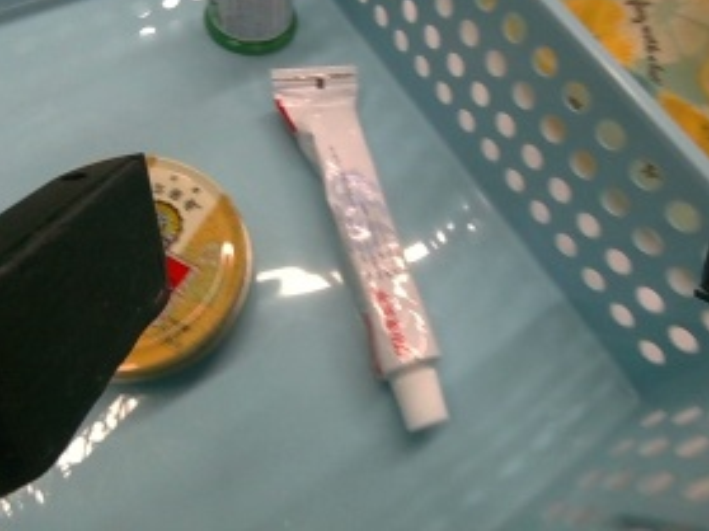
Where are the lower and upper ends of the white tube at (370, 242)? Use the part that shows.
(434, 425) and (306, 60)
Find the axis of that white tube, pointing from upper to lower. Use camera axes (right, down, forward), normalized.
[0.29, 0.88, -0.39]
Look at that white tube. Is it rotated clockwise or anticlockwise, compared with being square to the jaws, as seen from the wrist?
Anticlockwise.
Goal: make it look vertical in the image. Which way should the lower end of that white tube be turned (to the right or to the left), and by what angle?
Turn it left by 19 degrees.
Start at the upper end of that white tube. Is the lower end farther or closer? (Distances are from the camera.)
Closer.
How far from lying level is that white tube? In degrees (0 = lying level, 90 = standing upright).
4 degrees.
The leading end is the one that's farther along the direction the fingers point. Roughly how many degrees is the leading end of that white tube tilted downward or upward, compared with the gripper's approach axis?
Up by 46 degrees.
